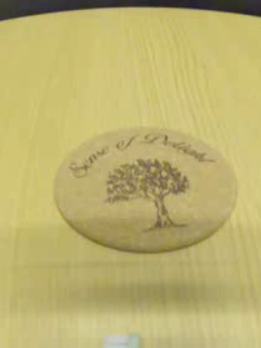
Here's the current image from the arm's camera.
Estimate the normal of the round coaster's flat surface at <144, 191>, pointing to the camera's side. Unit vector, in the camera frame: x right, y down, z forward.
(0.00, -0.67, -0.74)

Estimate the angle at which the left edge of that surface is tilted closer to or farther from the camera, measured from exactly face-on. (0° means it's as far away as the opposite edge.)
2° closer

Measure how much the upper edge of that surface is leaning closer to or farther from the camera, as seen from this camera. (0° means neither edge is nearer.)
39° farther

